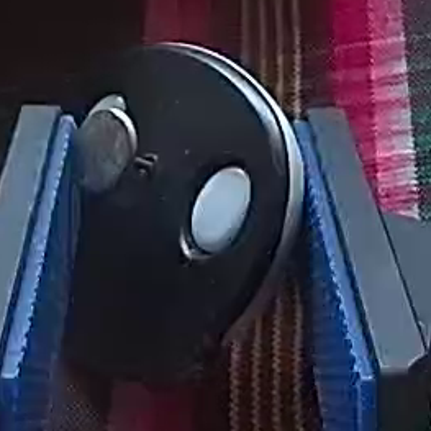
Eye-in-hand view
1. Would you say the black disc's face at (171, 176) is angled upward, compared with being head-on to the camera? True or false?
true
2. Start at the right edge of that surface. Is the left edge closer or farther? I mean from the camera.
farther
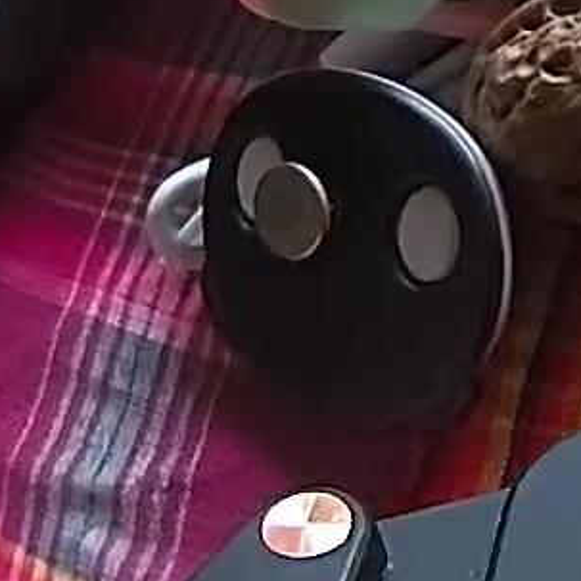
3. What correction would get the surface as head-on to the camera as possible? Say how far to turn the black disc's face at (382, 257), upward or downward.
turn it down by 1 degree
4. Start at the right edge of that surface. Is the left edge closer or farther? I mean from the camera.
farther
